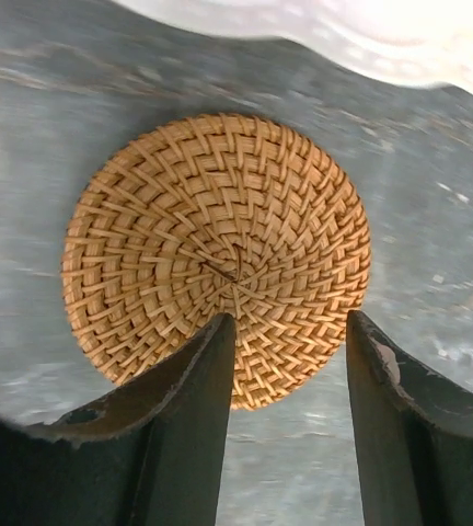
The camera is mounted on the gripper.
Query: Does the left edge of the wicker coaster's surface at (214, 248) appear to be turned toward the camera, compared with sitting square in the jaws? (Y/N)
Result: Y
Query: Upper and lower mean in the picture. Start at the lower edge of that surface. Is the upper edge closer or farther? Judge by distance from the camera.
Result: Closer
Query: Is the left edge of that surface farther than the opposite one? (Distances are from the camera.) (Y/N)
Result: N
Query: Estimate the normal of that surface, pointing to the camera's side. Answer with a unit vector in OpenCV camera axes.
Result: [0.23, 0.29, -0.93]
